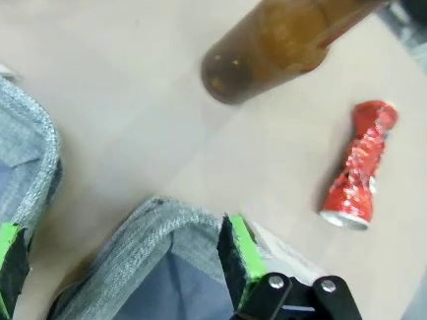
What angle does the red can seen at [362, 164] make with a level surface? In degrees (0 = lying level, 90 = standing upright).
0 degrees
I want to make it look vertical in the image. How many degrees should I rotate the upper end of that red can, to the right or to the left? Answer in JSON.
{"turn": "left", "degrees": 17}
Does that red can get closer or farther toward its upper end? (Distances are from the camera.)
Farther
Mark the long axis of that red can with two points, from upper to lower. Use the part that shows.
[379, 99] and [339, 226]
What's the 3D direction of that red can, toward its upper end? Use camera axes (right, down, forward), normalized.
(0.43, -0.88, 0.21)
